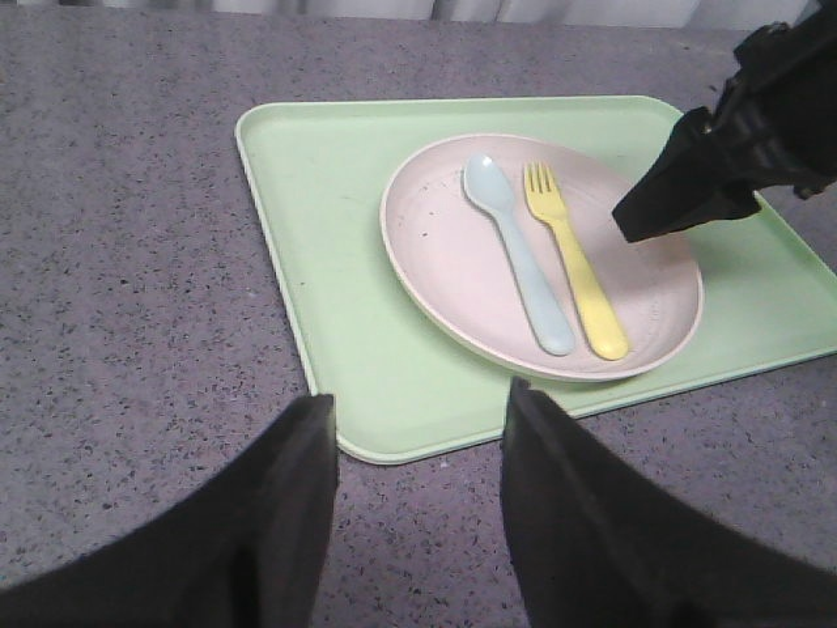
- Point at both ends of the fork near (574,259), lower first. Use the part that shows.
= (617,359) and (531,162)
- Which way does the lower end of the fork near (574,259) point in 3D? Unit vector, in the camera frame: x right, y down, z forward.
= x=0.16, y=0.78, z=-0.61
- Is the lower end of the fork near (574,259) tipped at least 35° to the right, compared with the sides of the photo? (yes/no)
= no
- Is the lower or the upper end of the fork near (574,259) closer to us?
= the lower end
